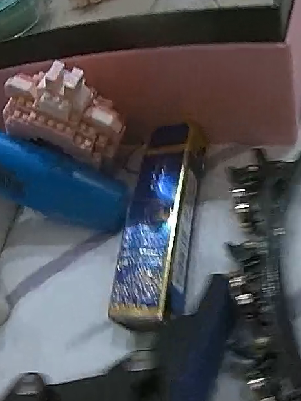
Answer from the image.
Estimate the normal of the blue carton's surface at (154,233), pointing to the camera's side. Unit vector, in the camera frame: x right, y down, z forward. (-0.34, -0.56, -0.75)
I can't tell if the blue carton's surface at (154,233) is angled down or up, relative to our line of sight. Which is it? Up.
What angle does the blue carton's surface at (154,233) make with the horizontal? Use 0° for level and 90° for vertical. 2 degrees.
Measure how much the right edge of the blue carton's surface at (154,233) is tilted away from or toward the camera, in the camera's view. Toward by 23 degrees.
